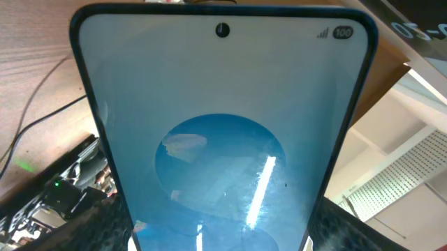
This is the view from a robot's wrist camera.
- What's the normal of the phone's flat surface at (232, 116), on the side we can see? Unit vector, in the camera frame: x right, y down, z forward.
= x=-0.02, y=0.47, z=-0.88
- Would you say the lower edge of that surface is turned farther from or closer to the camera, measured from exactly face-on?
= farther
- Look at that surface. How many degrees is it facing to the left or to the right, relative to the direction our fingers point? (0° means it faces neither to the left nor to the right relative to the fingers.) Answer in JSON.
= {"direction": "left", "degrees": 1}
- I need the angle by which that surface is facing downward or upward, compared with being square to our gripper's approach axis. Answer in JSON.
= {"direction": "down", "degrees": 2}
